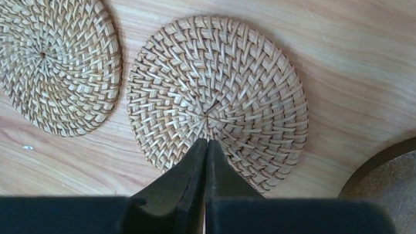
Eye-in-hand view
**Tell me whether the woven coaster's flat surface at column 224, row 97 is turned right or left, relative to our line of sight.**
Left

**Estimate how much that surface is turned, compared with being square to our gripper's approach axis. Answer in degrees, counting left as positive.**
25

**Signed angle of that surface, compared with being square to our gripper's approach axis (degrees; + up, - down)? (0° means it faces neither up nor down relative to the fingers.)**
33

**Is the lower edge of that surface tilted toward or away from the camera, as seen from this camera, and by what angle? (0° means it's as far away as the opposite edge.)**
Away from the camera by 15°

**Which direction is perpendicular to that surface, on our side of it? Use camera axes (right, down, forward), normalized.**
[-0.40, 0.29, -0.87]

